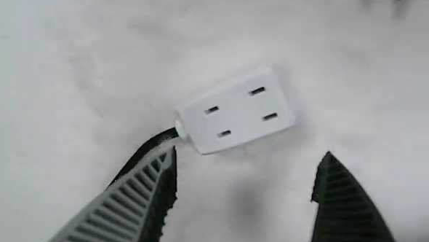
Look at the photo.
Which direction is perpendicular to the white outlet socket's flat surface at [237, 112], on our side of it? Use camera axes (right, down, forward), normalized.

x=-0.31, y=0.36, z=-0.88

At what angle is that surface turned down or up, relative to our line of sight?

Down by 20 deg.

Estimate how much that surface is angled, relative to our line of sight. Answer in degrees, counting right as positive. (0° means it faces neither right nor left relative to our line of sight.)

-15

